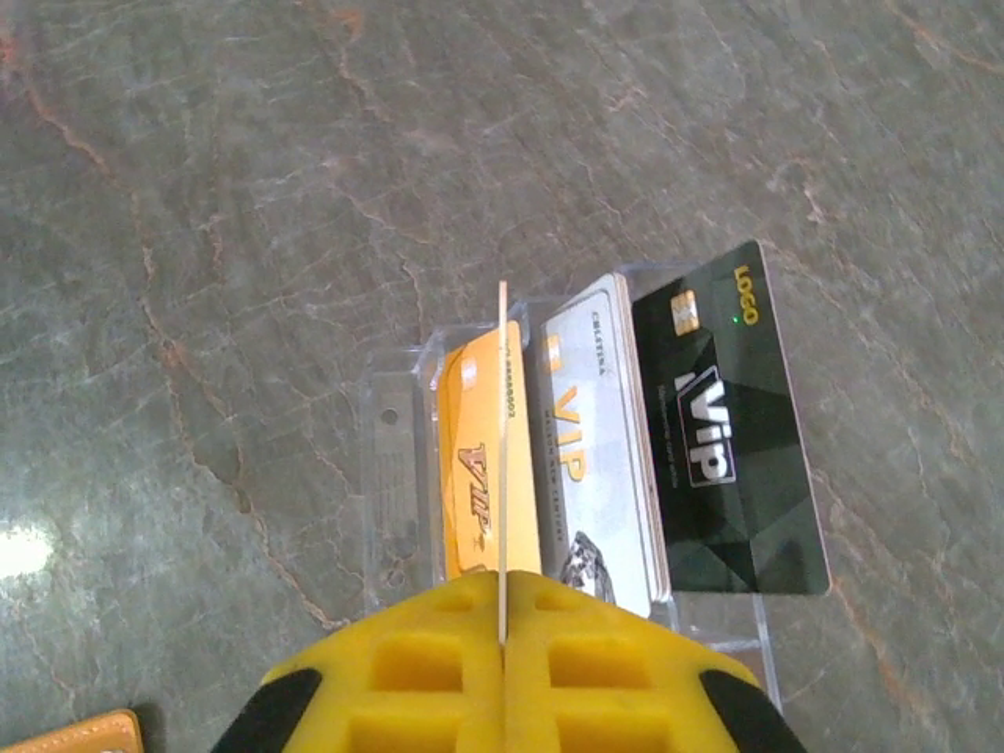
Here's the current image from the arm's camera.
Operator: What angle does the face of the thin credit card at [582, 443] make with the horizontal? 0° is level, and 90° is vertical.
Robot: 61 degrees
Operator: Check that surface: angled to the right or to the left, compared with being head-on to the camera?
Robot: to the left
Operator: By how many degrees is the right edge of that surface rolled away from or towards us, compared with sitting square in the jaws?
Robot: towards us by 53 degrees
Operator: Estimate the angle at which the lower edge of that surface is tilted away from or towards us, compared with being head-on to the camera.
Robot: towards us by 2 degrees
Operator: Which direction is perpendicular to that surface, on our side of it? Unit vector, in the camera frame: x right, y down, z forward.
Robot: x=-0.81, y=-0.09, z=-0.58
